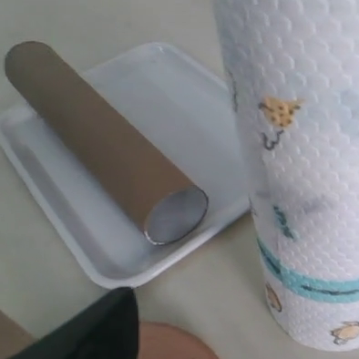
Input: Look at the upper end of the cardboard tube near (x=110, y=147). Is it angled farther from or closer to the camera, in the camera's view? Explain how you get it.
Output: Ends: upper (x=18, y=44); lower (x=187, y=234)
Axis, lower to upper (right, down, forward): [-0.51, -0.55, 0.67]
Result: farther
